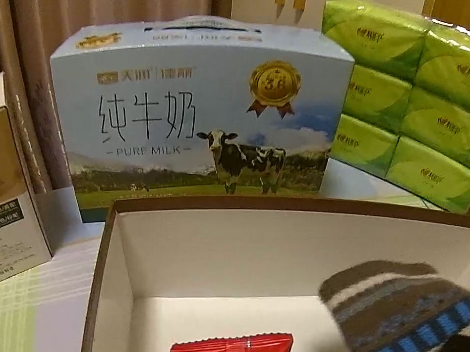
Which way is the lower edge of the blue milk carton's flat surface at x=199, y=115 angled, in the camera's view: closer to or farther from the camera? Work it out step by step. Normal (right, down, forward): (0.11, 0.55, -0.83)
Result: Farther.
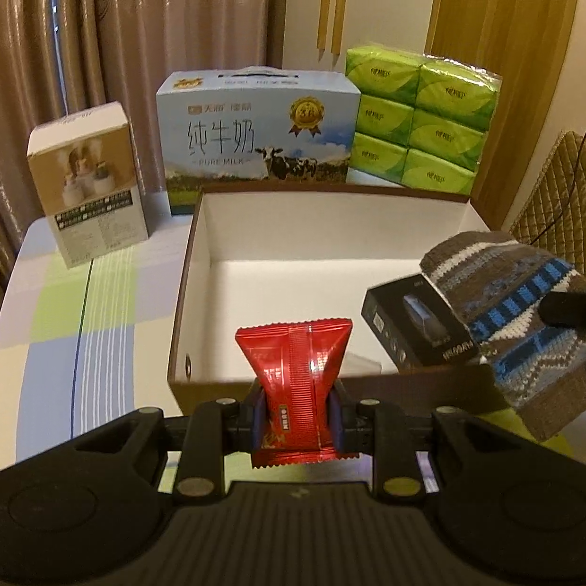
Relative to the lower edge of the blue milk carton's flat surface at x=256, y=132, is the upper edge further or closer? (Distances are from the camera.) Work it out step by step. Normal (right, down, forward): (0.12, 0.72, -0.68)
Result: Closer.
